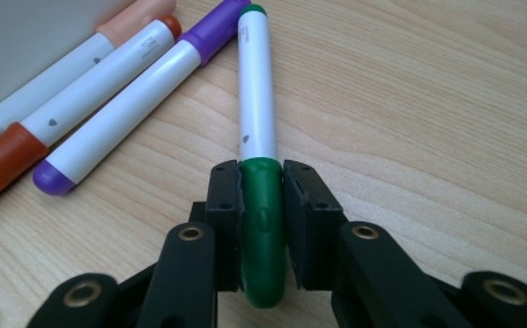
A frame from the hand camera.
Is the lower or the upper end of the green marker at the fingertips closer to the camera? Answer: lower
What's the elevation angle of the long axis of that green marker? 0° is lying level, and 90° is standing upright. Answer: 0 degrees
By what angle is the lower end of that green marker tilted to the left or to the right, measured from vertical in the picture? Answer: right by 2 degrees
